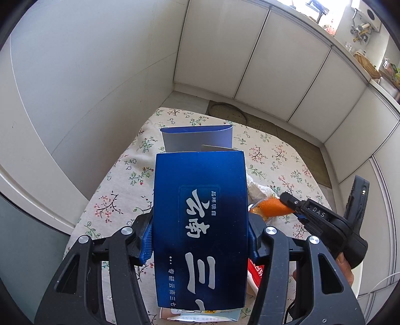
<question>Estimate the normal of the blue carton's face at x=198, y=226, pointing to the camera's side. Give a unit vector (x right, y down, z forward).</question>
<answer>[-0.07, -0.31, -0.95]</answer>
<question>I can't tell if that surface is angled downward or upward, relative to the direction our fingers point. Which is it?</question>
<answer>up</answer>
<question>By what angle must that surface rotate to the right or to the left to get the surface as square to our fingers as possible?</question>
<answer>turn it 6 degrees right</answer>
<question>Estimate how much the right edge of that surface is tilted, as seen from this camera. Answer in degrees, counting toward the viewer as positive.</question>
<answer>5</answer>
